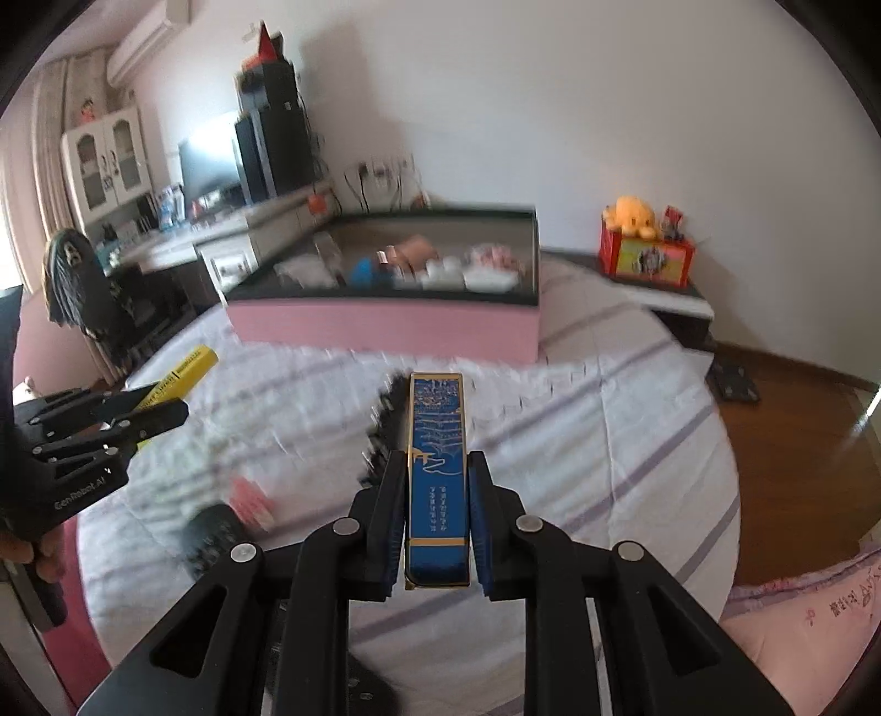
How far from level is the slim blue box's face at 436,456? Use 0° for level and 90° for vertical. 11 degrees
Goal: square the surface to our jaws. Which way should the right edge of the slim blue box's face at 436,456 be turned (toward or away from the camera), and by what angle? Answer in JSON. {"turn": "toward", "degrees": 2}
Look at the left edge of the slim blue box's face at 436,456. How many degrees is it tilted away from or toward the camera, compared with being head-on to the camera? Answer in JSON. {"direction": "toward", "degrees": 3}
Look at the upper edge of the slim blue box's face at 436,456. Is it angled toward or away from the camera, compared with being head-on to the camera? away
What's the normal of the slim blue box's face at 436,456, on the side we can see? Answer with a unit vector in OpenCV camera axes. (0.05, -0.70, -0.72)
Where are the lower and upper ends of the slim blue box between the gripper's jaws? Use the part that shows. 439,587 and 435,373
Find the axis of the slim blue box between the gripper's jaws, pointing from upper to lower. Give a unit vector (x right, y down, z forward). (0.03, 0.73, -0.68)
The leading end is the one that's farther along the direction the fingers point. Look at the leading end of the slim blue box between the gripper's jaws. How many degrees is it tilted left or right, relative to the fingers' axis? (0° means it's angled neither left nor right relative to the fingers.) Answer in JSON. {"direction": "left", "degrees": 1}
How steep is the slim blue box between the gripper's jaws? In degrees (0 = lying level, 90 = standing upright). 9 degrees
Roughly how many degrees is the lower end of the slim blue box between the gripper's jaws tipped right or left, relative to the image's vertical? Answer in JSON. {"direction": "right", "degrees": 1}
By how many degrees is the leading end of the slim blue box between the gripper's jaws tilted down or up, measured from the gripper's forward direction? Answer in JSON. {"direction": "up", "degrees": 35}
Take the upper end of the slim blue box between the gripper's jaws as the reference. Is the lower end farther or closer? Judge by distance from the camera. closer
